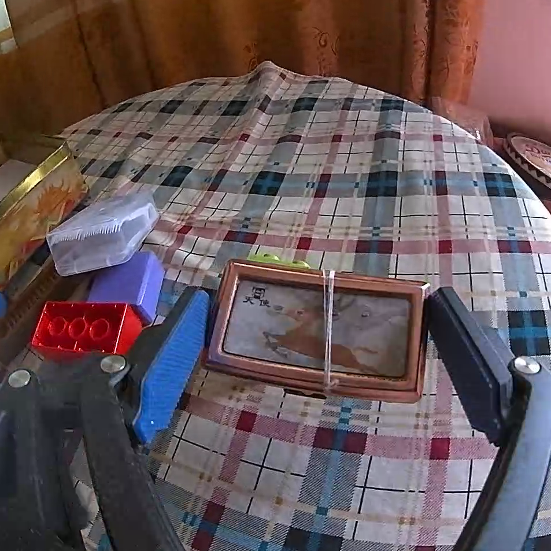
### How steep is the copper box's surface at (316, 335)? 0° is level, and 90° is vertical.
15 deg

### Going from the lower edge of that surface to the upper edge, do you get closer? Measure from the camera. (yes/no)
no

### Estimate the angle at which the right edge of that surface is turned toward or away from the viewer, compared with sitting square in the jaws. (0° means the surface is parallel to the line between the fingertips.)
4 deg toward

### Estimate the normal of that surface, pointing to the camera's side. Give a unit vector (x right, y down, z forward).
[-0.17, -0.38, -0.91]

